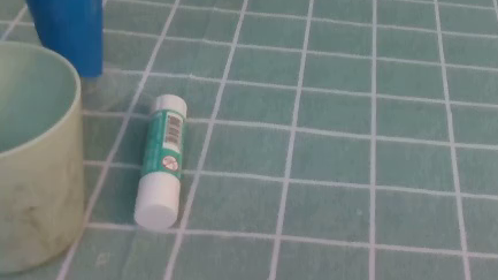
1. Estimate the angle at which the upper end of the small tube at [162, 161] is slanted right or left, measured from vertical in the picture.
7 deg right
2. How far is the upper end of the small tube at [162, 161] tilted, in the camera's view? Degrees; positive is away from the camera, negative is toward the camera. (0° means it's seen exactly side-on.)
43
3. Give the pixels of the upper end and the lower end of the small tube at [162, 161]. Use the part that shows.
[170, 94] and [154, 229]
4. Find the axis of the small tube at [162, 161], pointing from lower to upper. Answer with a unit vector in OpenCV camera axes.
x=-0.01, y=-0.71, z=0.70
